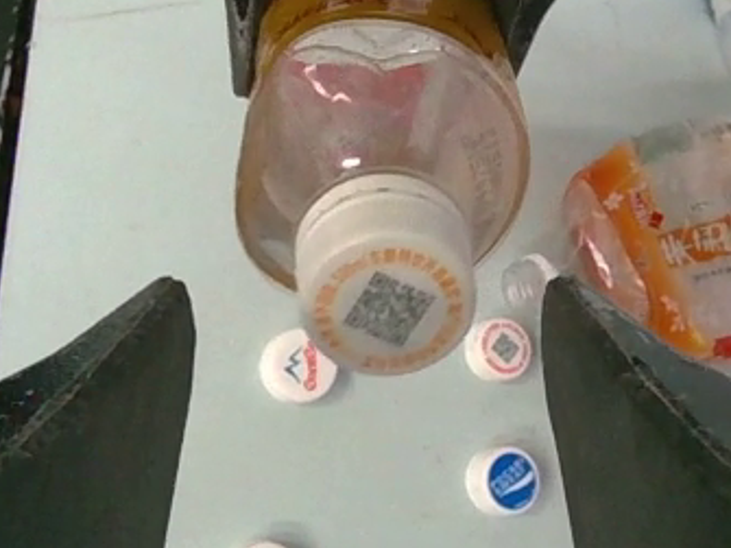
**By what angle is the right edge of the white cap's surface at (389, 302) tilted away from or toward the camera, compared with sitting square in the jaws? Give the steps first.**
Normal (right, down, forward): (0.05, 0.56, -0.82)
Line between the fingertips: (1.00, -0.01, -0.02)
Result: 3° away

